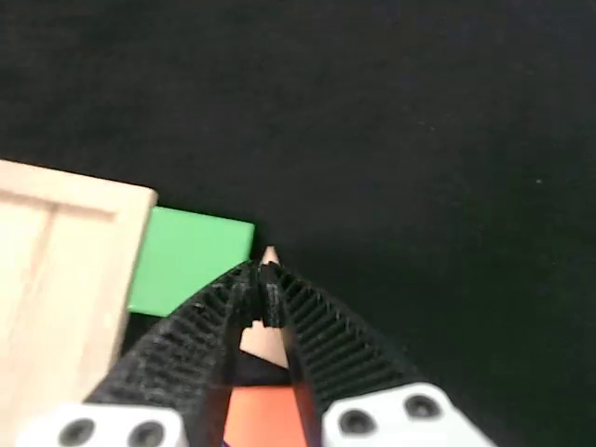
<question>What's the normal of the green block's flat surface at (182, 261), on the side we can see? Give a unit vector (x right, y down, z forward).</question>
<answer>x=0.00, y=-0.15, z=-0.99</answer>
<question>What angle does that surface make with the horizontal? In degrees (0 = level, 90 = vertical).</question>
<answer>6 deg</answer>
